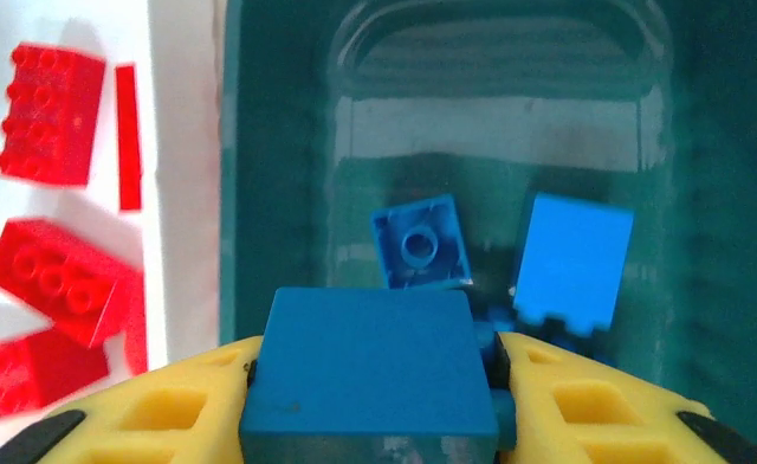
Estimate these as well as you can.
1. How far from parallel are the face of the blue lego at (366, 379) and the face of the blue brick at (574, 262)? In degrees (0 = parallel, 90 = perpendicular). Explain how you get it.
Normal (right, down, forward): (-0.01, -0.82, -0.57)
Other normal: (-0.19, 0.07, -0.98)
Result: 60°.
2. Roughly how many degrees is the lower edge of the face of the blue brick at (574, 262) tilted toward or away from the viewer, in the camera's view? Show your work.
Normal (right, down, forward): (-0.19, 0.07, -0.98)
Result: 8° away.
